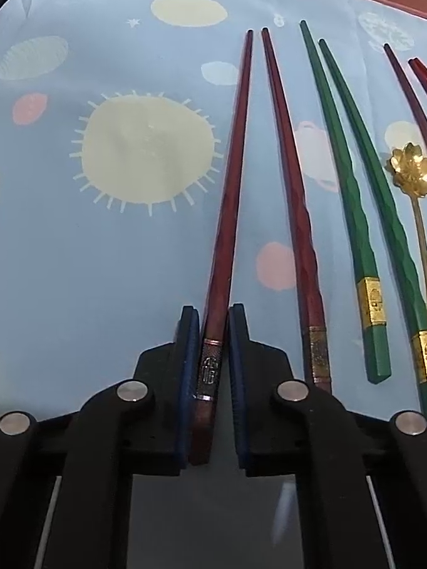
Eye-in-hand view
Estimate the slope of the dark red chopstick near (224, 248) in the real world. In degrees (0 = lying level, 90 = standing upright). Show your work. Ends: upper (249, 30); lower (195, 465)
Axis, lower to upper (right, down, forward): (0.12, -0.90, 0.42)
Up: (0.10, -0.39, -0.92)
Result: 2 deg
